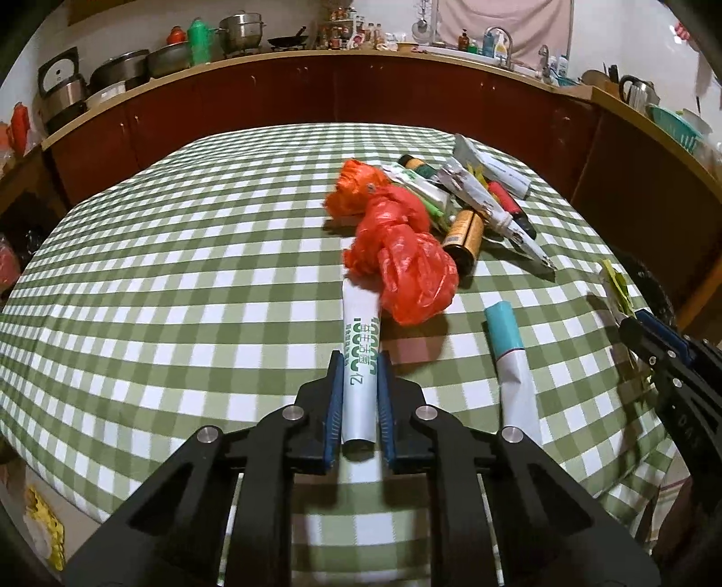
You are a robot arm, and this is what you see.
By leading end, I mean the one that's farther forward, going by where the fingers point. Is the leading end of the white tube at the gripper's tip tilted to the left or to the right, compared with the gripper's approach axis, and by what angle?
right by 1 degree
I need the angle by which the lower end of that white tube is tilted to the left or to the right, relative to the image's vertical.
left by 1 degree
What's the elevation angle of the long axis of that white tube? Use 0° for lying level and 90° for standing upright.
2 degrees
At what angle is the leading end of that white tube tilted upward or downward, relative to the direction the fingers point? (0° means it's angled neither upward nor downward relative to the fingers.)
up by 35 degrees
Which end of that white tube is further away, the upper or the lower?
upper
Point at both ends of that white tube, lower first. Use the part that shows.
(359, 443) and (362, 277)
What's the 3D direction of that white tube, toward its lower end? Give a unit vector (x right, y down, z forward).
[-0.02, 0.77, -0.63]
